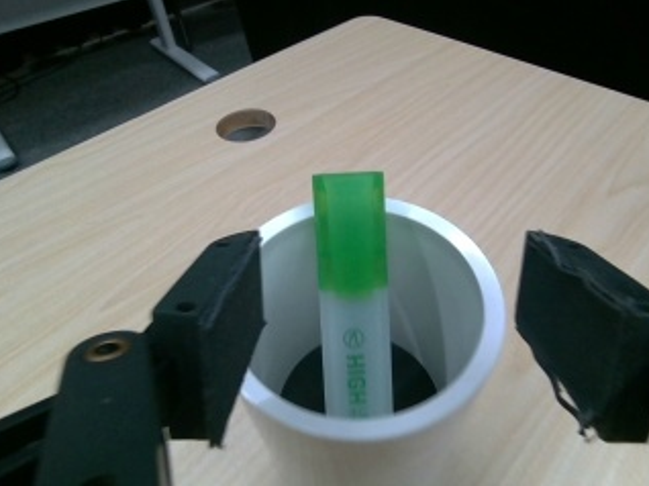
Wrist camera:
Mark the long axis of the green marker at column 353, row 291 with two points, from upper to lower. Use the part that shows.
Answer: column 346, row 173 and column 360, row 416
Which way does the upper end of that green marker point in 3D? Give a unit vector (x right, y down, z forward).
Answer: [-0.07, -0.98, -0.19]
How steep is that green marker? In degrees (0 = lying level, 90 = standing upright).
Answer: 54 degrees
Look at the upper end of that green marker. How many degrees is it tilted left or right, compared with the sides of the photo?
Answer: 4 degrees left
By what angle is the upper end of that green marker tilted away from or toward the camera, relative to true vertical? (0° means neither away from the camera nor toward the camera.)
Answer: 36 degrees away
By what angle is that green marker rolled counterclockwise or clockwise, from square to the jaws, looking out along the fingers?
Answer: 3 degrees counterclockwise
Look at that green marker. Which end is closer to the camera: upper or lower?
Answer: upper
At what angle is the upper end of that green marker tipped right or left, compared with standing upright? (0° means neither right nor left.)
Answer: 2 degrees left
